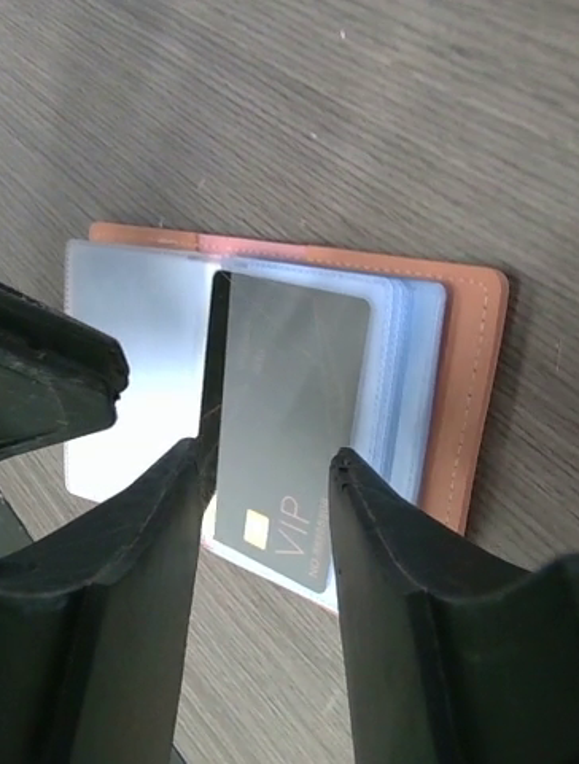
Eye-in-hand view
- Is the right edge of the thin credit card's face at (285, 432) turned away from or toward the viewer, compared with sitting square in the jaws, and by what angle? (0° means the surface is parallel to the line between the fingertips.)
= 39 deg toward.
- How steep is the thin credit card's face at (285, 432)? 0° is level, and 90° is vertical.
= 2 deg.
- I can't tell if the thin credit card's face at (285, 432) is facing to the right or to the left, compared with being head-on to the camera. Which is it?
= Left.
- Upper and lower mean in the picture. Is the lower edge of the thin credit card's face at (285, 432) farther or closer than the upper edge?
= Farther.
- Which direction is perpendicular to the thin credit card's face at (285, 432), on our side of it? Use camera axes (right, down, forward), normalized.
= (-0.61, 0.16, -0.78)
